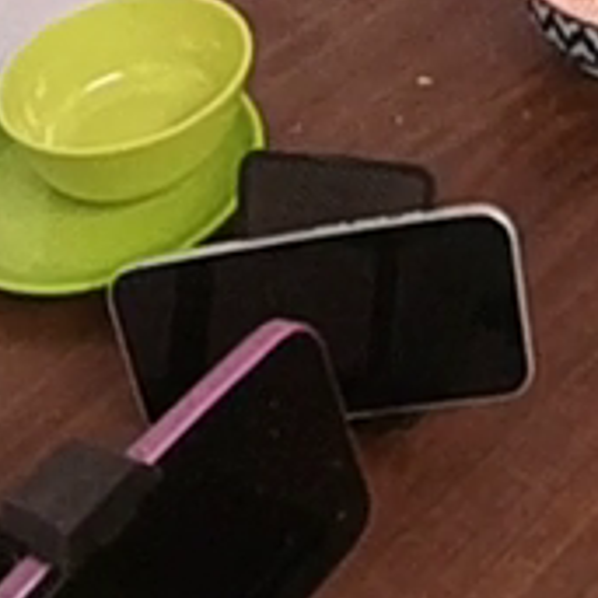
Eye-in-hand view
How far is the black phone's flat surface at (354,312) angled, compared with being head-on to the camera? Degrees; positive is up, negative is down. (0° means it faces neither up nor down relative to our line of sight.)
-24
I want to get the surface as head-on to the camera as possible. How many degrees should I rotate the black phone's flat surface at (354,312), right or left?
turn it right by 10 deg
